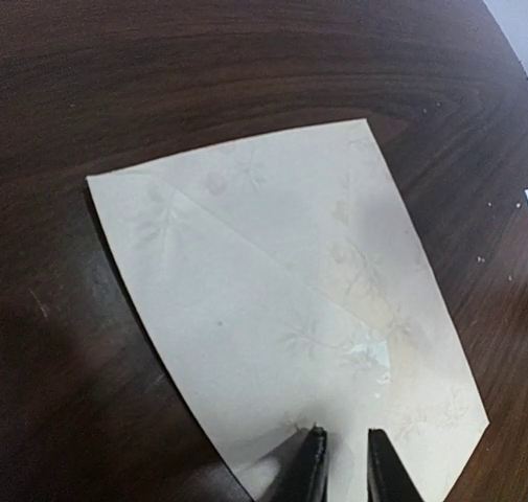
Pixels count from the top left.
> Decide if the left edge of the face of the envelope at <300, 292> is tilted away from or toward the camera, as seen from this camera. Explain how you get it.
Normal (right, down, forward): [0.47, -0.24, -0.85]
Result: Toward
